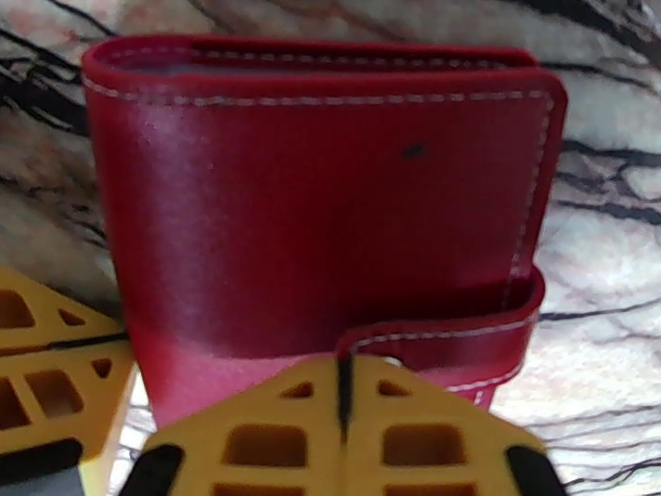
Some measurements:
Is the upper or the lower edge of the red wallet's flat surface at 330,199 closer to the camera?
upper

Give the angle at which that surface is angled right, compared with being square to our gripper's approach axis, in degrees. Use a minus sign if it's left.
5

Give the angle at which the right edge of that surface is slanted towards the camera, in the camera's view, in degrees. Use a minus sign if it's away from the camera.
-4

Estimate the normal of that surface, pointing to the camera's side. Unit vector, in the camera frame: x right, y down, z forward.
x=0.06, y=0.57, z=-0.82

